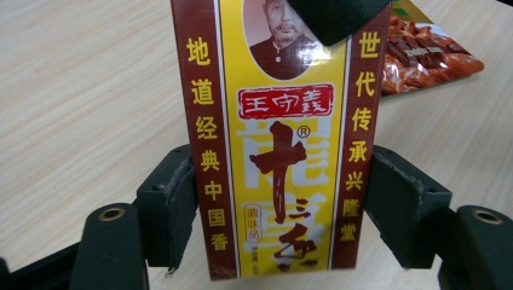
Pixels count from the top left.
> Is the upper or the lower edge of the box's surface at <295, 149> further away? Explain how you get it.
Normal (right, down, forward): x=0.03, y=0.39, z=-0.92
Result: the lower edge
